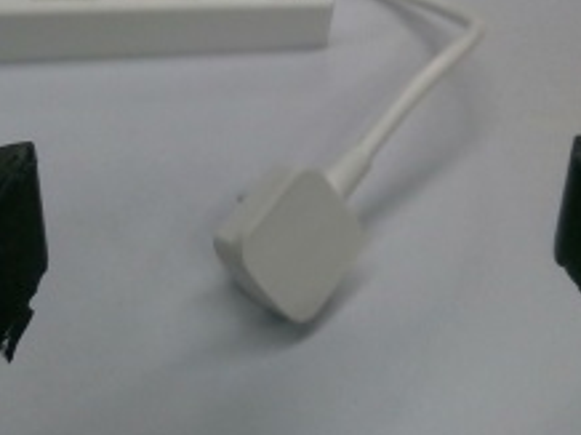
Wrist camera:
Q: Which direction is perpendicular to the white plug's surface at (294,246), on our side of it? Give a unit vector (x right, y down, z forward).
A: [0.58, 0.14, -0.81]
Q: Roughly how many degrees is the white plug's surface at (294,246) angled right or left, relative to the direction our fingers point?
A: 31 deg right.
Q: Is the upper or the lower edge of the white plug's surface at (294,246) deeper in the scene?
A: Lower.
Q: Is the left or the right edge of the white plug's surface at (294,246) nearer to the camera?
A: Left.
